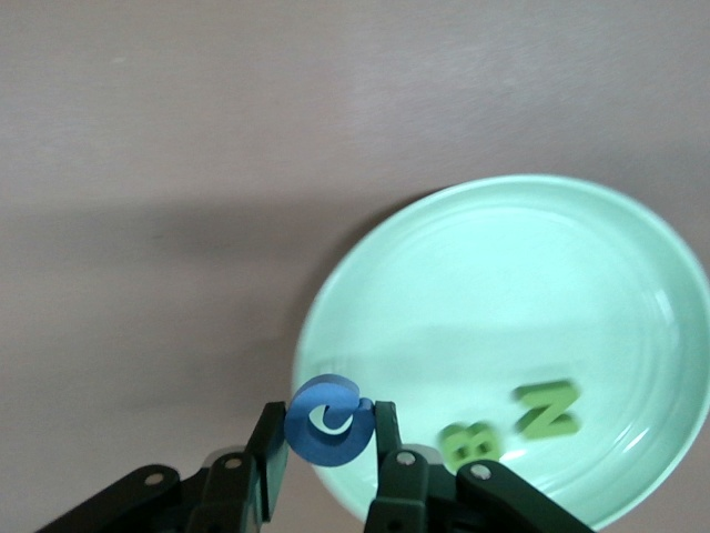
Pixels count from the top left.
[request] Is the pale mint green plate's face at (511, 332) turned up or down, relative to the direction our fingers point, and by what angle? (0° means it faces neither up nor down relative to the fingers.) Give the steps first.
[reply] Normal (right, down, forward): x=-0.02, y=0.25, z=-0.97
Fingers: x=0.00, y=-0.11, z=0.99
Result: Down by 8°.
